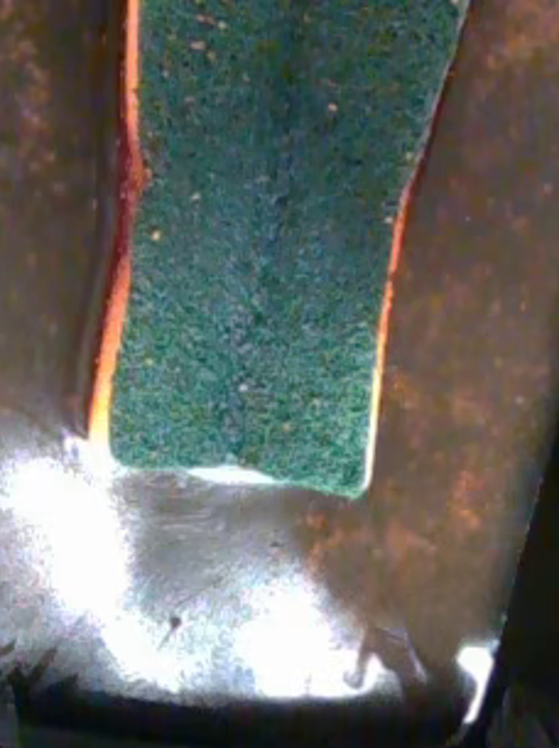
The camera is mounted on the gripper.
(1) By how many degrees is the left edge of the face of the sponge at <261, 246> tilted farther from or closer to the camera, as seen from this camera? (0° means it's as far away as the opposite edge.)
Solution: Closer by 7°
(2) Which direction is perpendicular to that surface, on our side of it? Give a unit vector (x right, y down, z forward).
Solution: (0.14, 0.24, -0.96)
